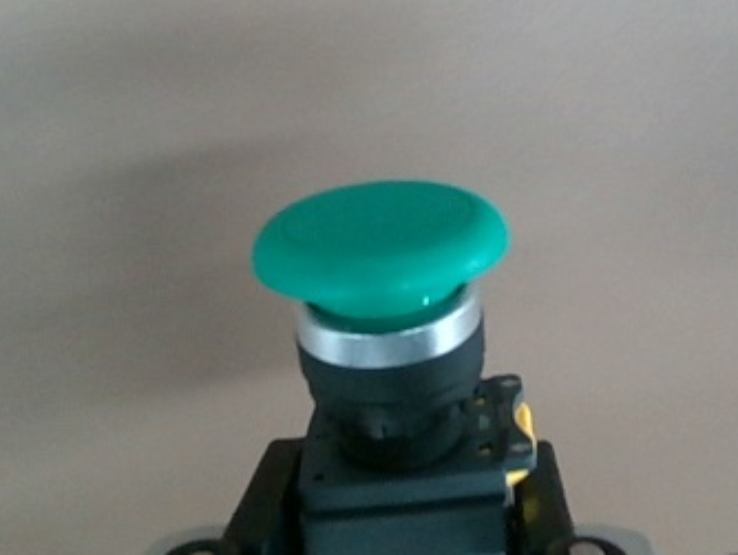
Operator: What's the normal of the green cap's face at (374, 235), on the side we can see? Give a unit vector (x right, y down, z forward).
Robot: (-0.10, -0.85, -0.51)
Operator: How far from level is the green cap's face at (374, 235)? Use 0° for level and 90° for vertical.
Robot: 81 deg.
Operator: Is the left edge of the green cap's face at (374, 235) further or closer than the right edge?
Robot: Further.
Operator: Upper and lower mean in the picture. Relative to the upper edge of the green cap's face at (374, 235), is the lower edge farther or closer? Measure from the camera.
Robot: Closer.
